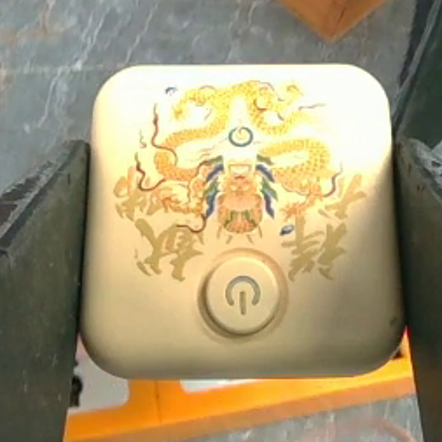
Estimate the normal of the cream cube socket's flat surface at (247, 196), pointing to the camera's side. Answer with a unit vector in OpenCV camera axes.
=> x=-0.06, y=-0.02, z=-1.00
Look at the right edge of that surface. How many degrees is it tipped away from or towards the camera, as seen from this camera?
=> 2 degrees towards.
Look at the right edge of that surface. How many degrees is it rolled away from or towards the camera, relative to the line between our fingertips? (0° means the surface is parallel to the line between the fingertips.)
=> 1 degree towards.
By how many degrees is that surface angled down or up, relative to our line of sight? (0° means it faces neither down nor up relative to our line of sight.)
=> 3 degrees up.
